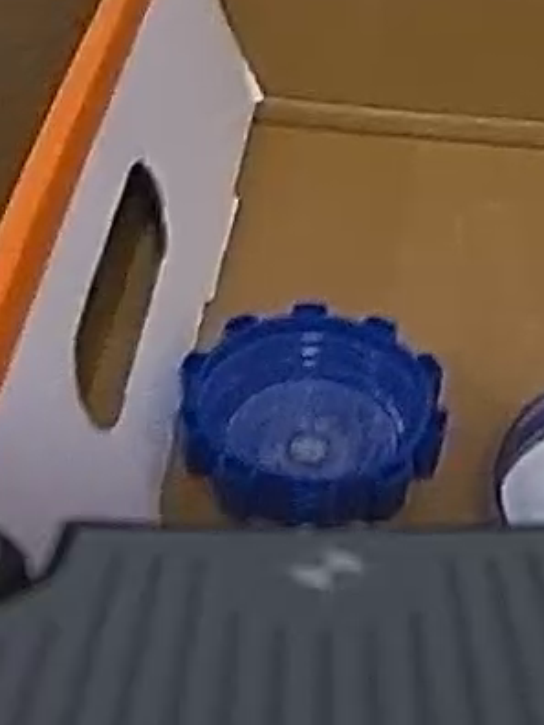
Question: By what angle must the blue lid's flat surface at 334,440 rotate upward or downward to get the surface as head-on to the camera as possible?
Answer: Turn it 40 degrees down.

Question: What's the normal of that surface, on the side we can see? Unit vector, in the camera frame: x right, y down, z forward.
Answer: x=-0.01, y=-0.68, z=-0.73

